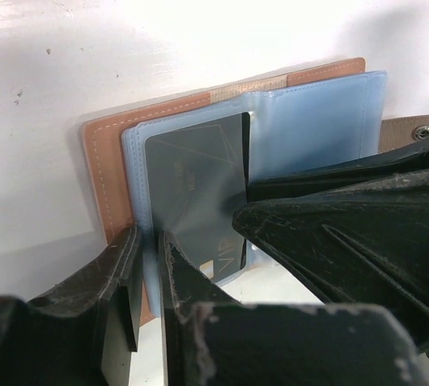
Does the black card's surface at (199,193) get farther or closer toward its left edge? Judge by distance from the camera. Closer.
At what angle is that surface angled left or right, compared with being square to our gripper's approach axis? 30° right.
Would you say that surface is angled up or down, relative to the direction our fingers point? Up.
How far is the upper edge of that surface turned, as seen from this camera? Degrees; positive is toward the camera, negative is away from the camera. 20
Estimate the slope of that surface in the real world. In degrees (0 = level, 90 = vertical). 3°.
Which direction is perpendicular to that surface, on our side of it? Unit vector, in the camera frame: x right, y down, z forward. x=0.55, y=0.29, z=-0.78
